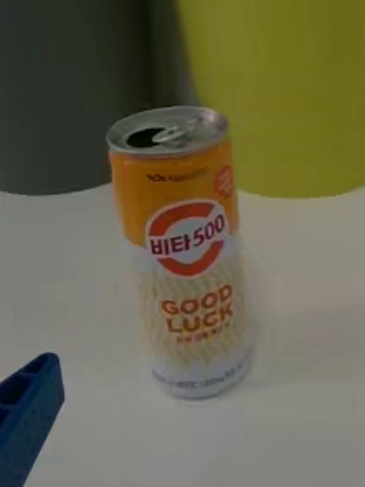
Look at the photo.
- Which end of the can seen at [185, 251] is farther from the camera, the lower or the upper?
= The lower end.
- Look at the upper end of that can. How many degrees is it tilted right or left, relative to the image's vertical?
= Left by 9°.
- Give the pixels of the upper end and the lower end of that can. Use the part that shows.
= [162, 109] and [209, 396]
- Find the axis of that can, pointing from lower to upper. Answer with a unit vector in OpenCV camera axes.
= [-0.15, -0.86, -0.49]
